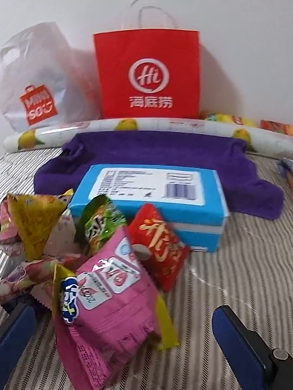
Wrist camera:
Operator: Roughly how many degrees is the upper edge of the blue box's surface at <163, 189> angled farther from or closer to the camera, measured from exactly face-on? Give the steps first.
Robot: Normal (right, down, forward): x=-0.01, y=-0.81, z=-0.59
Result: Farther by 55°.
